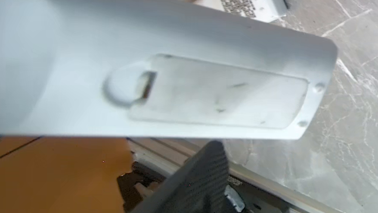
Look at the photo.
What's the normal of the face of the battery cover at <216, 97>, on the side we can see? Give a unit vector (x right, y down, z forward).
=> [0.02, 0.60, -0.80]
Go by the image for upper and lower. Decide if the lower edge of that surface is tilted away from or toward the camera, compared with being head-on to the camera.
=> Away
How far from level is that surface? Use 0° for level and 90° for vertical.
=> 56 deg
